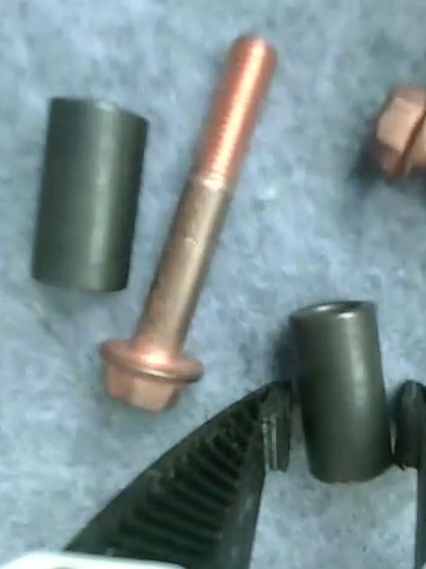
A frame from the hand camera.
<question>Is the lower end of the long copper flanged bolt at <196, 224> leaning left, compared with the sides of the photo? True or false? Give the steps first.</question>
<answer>Ends: lower <133, 405>; upper <259, 38>
Result: true</answer>
